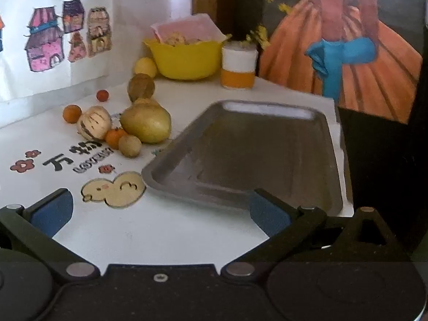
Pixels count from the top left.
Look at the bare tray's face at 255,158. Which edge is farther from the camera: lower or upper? upper
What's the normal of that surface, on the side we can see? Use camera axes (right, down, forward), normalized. (0.06, -0.86, -0.51)
